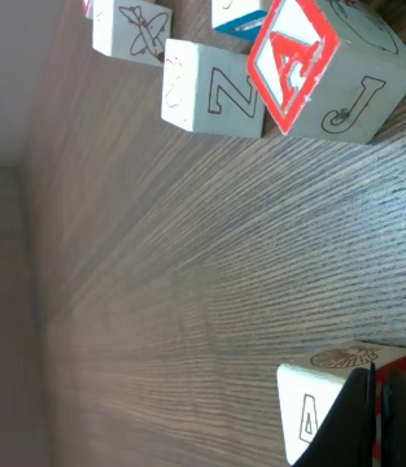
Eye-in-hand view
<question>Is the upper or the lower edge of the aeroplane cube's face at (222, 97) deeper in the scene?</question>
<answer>lower</answer>
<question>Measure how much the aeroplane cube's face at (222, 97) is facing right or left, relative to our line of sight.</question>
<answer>24° right</answer>
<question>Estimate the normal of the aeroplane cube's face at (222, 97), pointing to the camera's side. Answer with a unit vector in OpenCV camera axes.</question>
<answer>[0.37, 0.42, -0.83]</answer>
